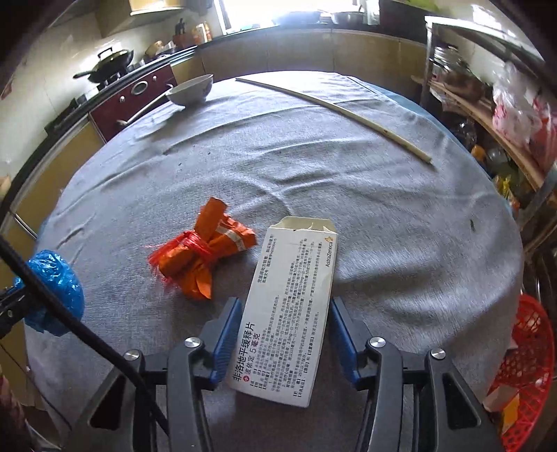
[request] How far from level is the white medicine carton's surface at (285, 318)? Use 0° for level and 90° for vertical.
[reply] 4 deg
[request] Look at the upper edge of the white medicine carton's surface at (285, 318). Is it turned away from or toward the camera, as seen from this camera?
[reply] away from the camera
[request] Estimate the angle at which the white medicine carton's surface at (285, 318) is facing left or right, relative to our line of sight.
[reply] left by 9 deg
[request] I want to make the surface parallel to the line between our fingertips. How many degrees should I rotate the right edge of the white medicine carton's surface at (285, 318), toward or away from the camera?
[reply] turn it away from the camera by 11 deg
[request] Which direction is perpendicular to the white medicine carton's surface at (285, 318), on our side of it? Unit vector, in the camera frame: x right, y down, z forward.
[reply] [-0.19, -0.55, -0.82]
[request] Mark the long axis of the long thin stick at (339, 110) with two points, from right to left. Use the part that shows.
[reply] (433, 163) and (234, 79)
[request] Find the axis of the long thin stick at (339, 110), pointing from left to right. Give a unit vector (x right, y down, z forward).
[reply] [0.52, 0.63, -0.58]
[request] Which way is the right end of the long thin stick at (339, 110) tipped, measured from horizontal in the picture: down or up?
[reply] down
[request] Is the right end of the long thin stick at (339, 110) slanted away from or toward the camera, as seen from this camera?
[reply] toward the camera
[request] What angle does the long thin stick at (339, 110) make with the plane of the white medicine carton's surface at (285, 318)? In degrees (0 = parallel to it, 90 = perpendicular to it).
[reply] 2 deg
